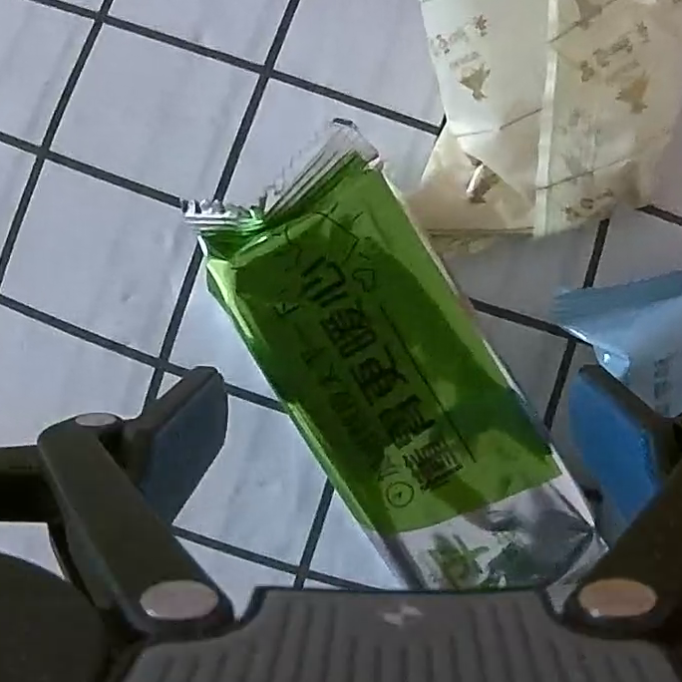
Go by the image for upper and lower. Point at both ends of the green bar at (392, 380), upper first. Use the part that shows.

(259, 158) and (532, 597)

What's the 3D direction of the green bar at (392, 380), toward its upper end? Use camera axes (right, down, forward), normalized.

(-0.52, -0.85, -0.05)

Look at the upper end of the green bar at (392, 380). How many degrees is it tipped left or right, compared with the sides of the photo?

32° left.

